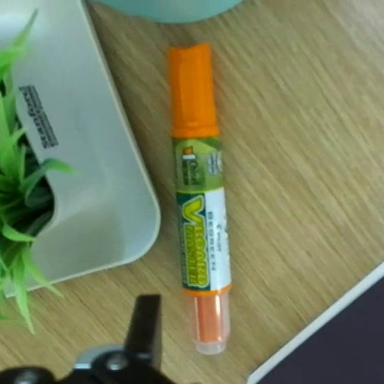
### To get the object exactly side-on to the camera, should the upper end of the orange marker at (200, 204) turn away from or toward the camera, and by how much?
turn it 11° away from the camera

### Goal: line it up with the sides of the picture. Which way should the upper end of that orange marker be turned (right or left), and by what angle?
turn it 5° right

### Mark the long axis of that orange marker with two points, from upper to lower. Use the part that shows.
(186, 45) and (214, 353)

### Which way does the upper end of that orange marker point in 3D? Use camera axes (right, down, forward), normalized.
x=-0.09, y=-0.98, z=-0.15

